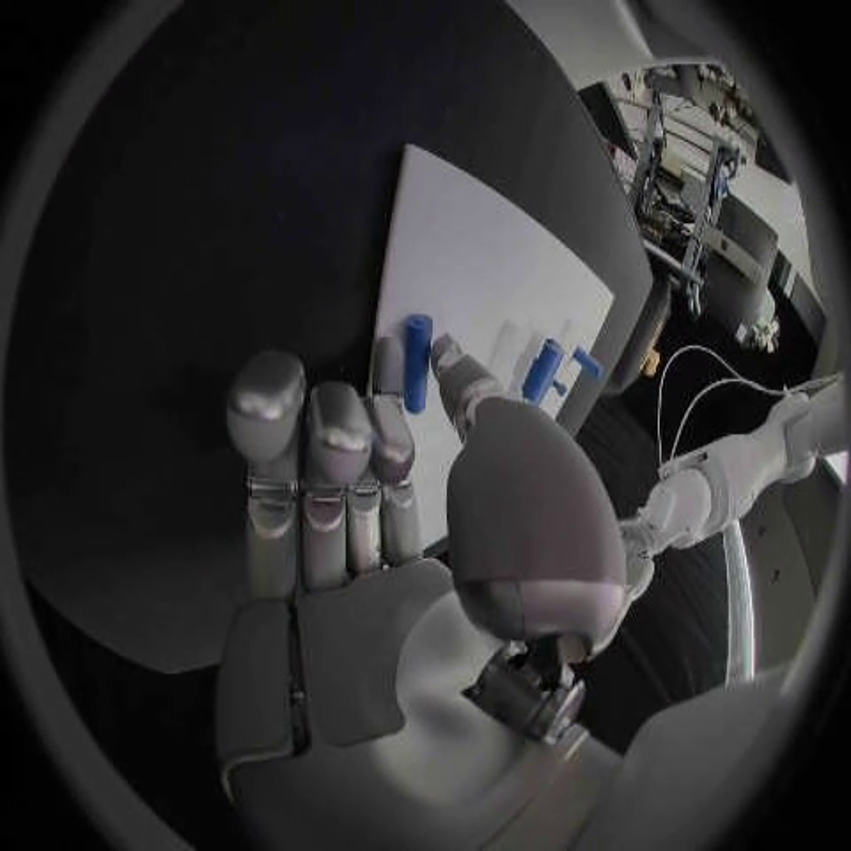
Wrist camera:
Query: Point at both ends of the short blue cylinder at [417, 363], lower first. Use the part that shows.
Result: [416, 412] and [419, 314]
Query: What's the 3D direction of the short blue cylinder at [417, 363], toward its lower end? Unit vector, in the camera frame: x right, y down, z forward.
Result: [-0.05, 0.76, 0.64]
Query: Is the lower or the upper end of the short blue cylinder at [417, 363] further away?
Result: The lower end
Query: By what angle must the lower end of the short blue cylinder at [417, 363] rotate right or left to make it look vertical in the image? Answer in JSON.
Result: {"turn": "right", "degrees": 2}
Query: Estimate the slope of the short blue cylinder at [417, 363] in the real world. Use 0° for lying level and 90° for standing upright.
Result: 6°
